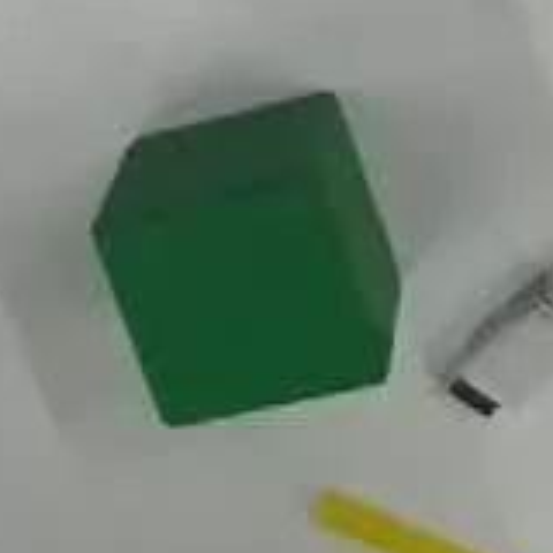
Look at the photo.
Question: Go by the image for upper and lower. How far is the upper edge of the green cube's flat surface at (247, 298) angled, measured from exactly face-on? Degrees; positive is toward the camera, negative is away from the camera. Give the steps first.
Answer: Normal (right, down, forward): [-0.09, 0.41, -0.91]
Result: 25

